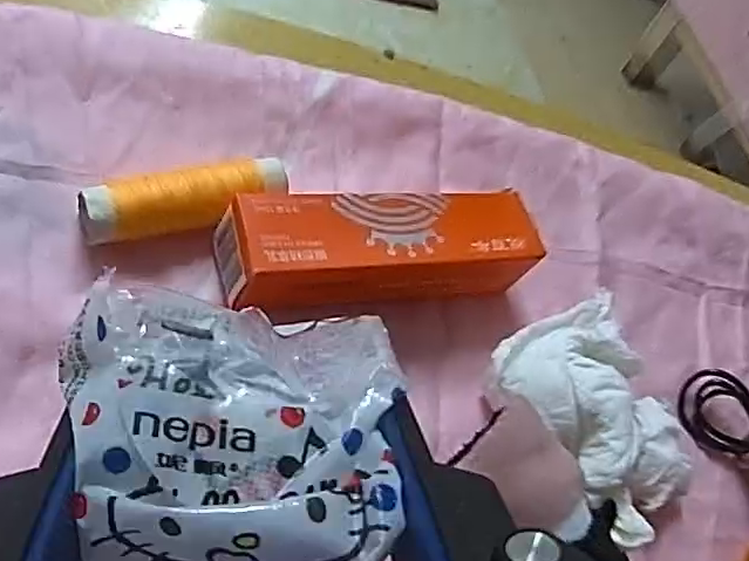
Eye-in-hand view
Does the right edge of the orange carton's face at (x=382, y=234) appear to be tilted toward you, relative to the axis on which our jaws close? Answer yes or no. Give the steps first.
Normal (right, down, forward): x=0.39, y=-0.50, z=-0.77
Line between the fingertips: x=0.98, y=0.00, z=0.21
Result: no
